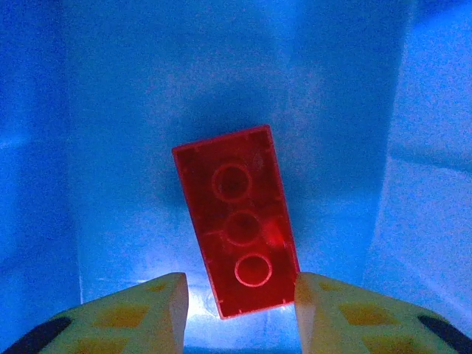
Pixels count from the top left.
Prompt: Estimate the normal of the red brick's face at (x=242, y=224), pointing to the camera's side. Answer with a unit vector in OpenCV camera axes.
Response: x=0.02, y=0.18, z=-0.98

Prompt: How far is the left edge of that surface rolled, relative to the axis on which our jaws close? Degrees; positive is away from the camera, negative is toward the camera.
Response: -2

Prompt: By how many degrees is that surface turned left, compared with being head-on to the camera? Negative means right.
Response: -3

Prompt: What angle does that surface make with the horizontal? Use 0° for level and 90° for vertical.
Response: 1 degree.

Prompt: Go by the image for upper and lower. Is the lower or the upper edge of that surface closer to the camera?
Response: The upper edge.

